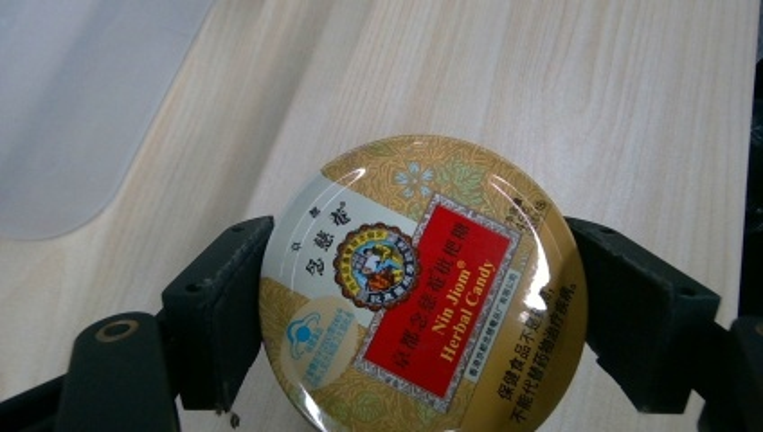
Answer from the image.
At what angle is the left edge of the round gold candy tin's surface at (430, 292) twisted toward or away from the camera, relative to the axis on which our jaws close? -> 0°
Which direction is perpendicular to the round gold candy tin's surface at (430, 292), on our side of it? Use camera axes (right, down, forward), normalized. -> (0.00, -0.13, -0.99)
